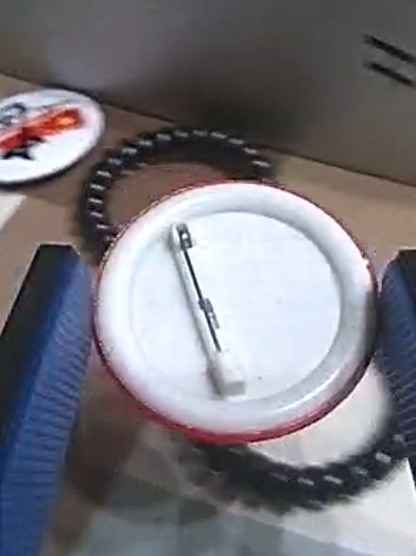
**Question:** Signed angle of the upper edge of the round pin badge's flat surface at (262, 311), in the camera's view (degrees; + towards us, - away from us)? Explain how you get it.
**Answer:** Normal (right, down, forward): [-0.05, -0.38, -0.92]
Result: -20

